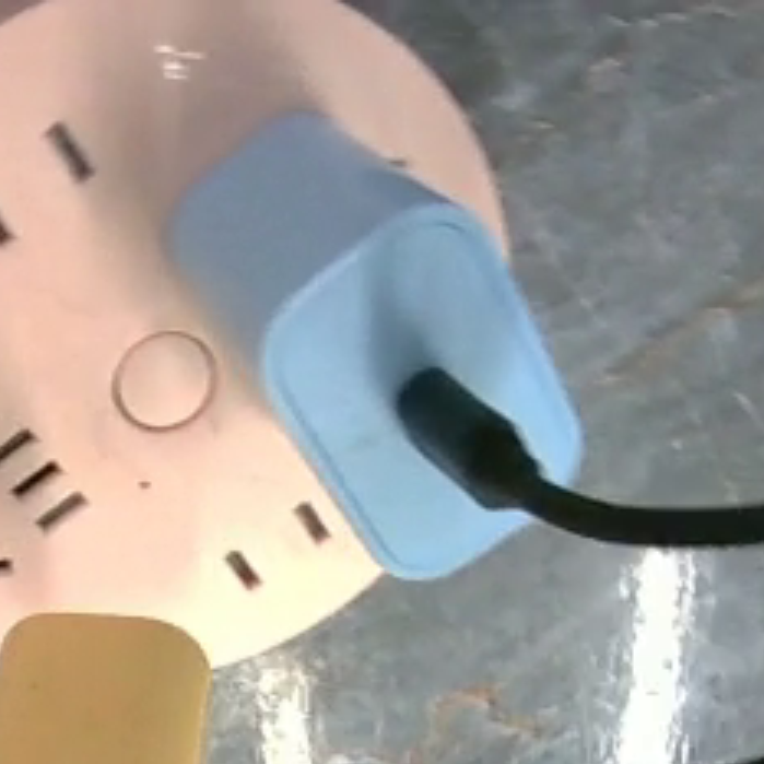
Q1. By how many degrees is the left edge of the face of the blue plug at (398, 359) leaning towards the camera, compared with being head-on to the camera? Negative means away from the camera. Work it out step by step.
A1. Normal (right, down, forward): [0.37, 0.35, -0.86]
Result: 24

